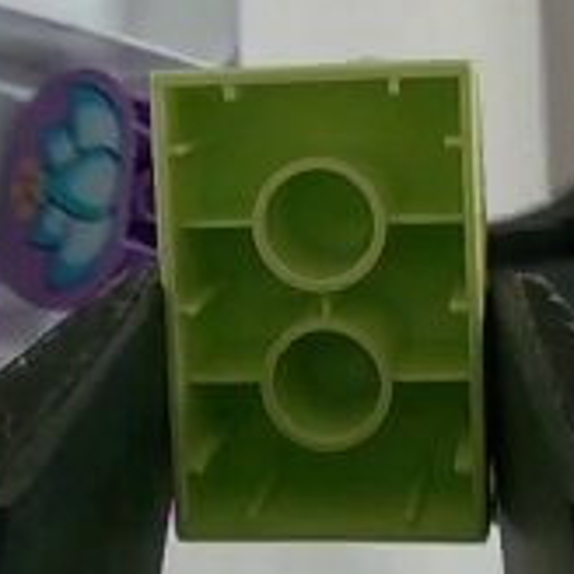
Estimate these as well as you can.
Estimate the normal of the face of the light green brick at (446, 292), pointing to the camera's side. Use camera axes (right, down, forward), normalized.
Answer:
x=-0.19, y=0.14, z=-0.97
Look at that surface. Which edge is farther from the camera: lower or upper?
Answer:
the lower edge
